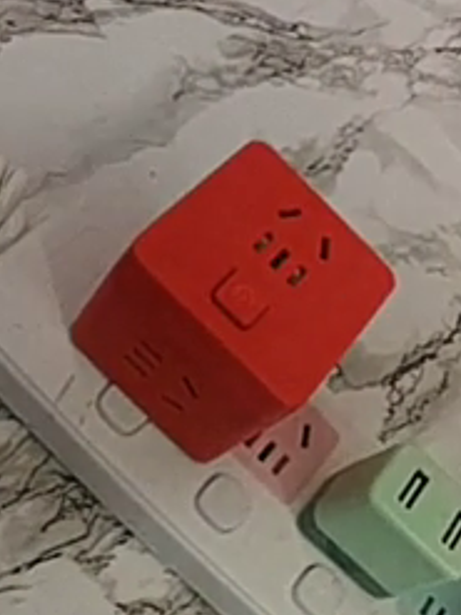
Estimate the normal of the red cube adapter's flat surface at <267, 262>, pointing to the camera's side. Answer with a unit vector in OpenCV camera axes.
[0.41, -0.40, -0.82]
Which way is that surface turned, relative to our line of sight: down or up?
up
